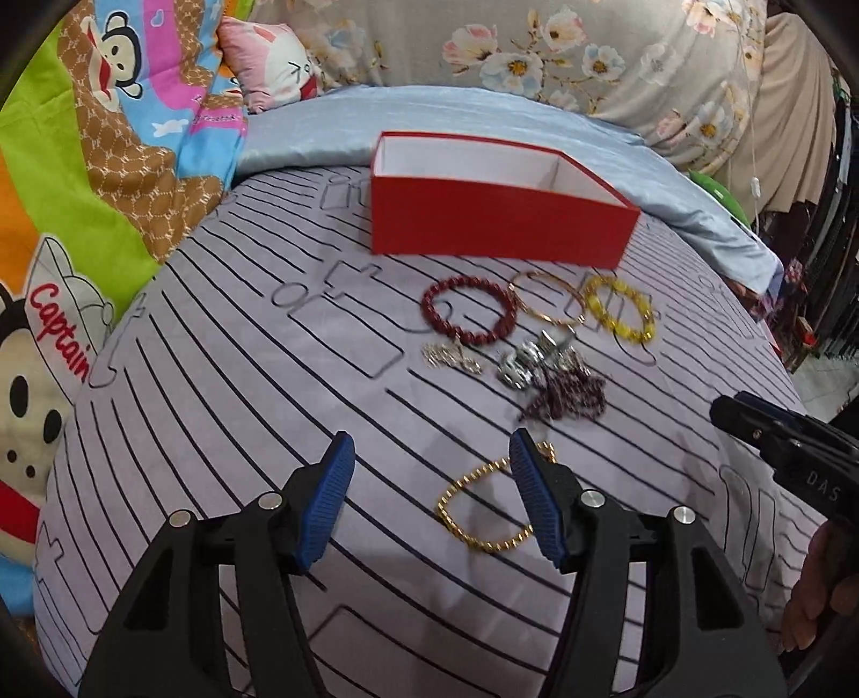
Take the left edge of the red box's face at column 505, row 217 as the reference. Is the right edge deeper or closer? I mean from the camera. deeper
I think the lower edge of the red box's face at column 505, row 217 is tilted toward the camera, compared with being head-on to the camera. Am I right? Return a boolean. false
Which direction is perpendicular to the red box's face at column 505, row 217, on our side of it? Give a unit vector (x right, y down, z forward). [0.08, 0.77, -0.64]
